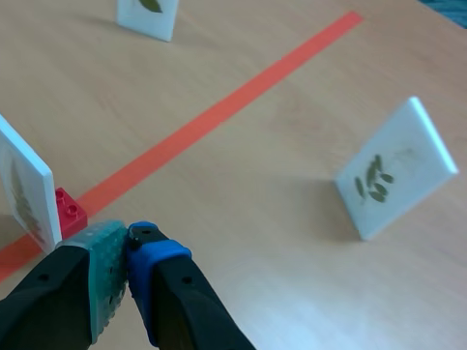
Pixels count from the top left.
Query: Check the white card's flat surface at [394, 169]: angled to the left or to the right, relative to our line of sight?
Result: Left.
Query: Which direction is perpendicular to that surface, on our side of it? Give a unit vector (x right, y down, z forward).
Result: (-0.91, 0.09, -0.40)
